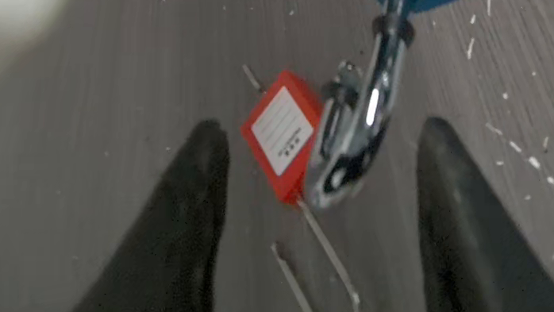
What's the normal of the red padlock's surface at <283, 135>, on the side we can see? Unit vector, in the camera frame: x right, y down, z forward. (-0.60, -0.15, -0.79)
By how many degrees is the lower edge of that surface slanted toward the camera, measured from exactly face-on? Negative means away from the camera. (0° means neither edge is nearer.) 12
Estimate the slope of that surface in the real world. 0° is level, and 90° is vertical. 1 deg.
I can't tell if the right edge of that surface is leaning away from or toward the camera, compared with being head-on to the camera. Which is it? Toward the camera.
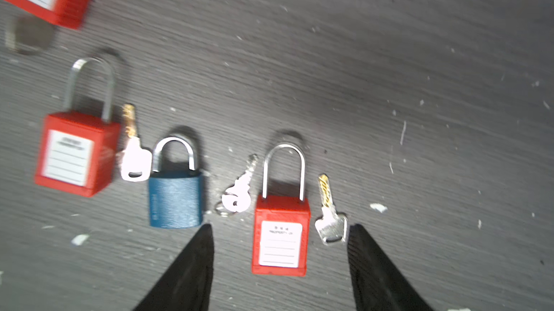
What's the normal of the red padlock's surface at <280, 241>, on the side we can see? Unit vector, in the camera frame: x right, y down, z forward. (-0.01, 0.30, -0.95)
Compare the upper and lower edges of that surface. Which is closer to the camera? The upper edge.
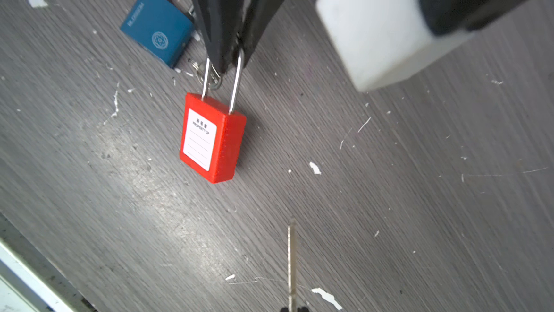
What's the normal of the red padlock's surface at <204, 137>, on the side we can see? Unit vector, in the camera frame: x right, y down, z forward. (-0.41, 0.06, -0.91)
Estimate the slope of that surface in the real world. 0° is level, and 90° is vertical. 28 deg.
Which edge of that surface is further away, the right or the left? The left edge.
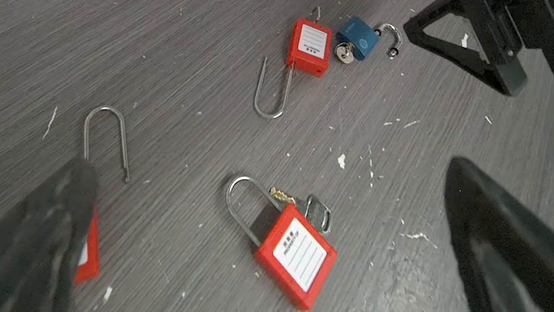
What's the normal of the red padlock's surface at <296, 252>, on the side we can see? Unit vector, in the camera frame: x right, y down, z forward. (0.28, -0.29, -0.92)
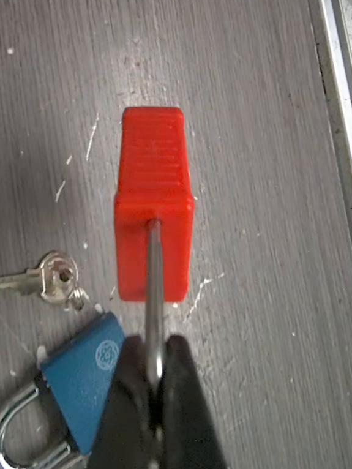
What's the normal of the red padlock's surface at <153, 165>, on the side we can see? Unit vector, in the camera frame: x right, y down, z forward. (0.05, -0.69, -0.72)
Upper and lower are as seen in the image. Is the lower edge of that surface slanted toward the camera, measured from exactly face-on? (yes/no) Yes.
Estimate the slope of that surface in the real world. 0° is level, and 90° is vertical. 53 deg.
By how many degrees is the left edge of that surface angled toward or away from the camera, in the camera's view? Toward the camera by 2 deg.
